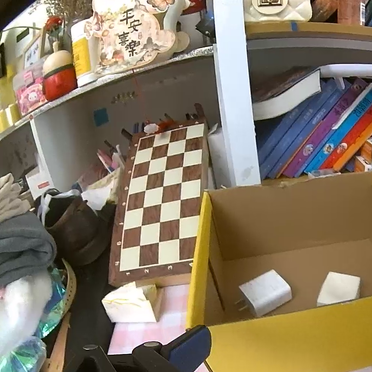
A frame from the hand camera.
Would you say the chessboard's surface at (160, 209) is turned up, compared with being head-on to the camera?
yes

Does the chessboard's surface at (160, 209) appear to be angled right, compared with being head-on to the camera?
no

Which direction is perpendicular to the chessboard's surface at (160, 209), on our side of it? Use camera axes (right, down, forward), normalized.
x=-0.31, y=-0.57, z=-0.76

